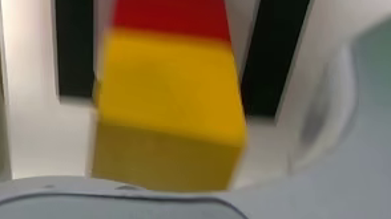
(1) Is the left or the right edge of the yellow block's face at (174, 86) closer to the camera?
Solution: Left.
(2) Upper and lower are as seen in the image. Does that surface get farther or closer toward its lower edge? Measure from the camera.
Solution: Closer.
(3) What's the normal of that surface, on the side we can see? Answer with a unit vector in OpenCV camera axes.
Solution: (0.20, -0.74, -0.64)
